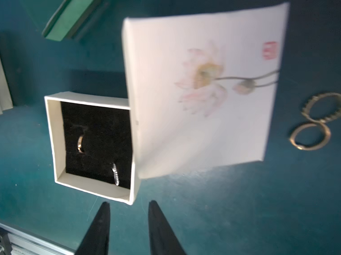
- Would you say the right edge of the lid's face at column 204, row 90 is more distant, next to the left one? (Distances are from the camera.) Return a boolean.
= True
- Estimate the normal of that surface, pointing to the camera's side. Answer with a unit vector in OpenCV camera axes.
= x=0.35, y=0.22, z=-0.91
